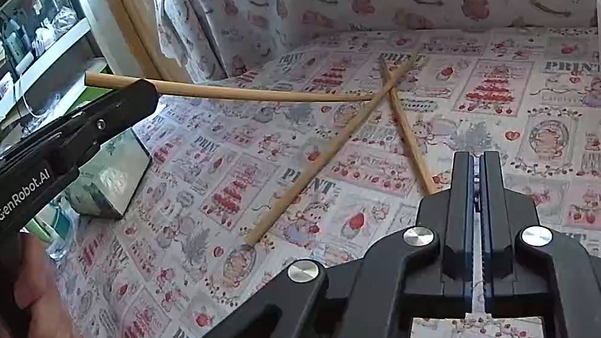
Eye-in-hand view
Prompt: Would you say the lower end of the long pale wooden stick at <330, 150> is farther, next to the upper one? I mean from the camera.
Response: No.

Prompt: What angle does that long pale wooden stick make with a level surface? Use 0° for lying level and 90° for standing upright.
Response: 0 degrees.

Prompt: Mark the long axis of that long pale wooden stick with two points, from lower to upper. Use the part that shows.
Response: <248, 245> and <418, 56>

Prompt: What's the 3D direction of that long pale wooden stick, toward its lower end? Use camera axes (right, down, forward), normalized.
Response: x=-0.66, y=0.71, z=-0.24

